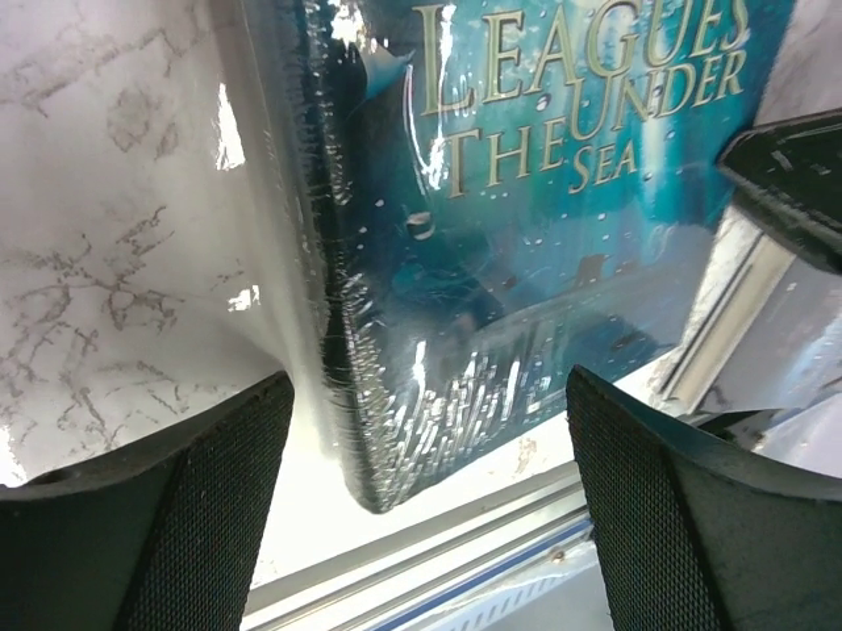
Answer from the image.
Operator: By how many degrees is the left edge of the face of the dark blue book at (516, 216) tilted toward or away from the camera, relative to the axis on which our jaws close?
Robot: 31 degrees toward.
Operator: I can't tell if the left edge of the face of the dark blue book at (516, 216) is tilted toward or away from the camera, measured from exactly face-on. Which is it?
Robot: Toward.
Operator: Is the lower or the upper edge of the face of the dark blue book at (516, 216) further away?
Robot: Lower.
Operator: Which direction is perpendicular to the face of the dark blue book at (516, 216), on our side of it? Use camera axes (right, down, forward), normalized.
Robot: [0.50, 0.51, -0.70]
